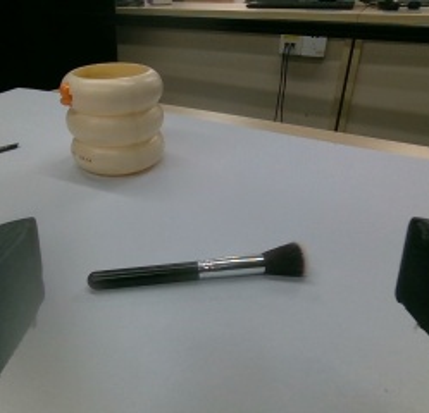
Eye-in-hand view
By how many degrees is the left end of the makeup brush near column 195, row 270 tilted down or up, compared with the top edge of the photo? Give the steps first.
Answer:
Ends: left column 88, row 281; right column 303, row 258
Result: 6 degrees down
